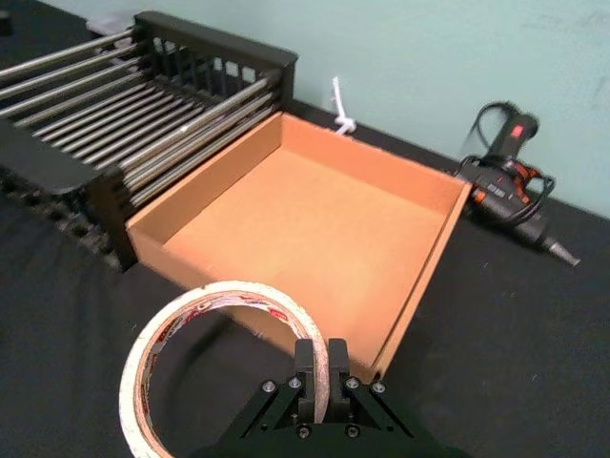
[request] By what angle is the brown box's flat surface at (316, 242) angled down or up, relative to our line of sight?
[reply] up by 42 degrees
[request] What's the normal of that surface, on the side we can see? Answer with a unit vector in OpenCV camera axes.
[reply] x=0.06, y=-0.70, z=-0.71
